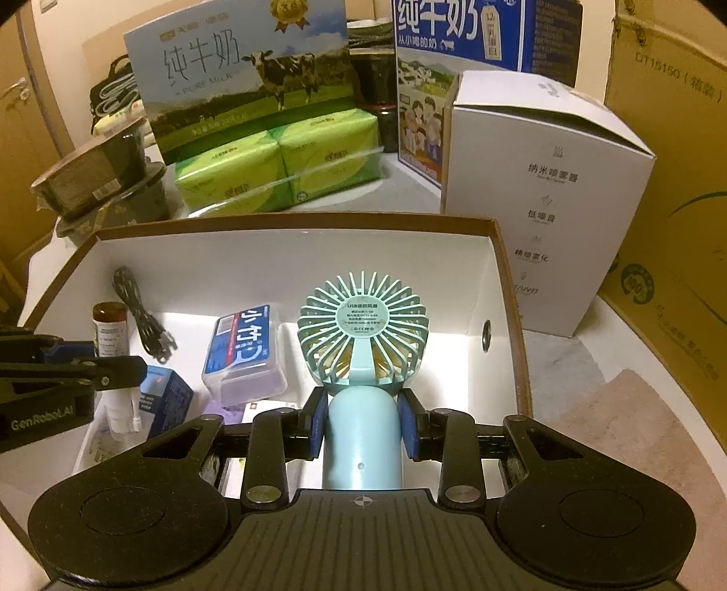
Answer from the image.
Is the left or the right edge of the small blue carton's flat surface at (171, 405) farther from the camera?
Right
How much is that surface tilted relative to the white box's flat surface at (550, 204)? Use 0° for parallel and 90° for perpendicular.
79°
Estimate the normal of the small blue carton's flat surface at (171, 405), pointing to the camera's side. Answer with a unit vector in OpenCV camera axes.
x=0.99, y=0.01, z=-0.13
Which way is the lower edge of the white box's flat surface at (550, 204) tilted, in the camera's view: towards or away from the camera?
Away
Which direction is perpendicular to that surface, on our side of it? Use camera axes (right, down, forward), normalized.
x=-0.29, y=0.71, z=-0.64
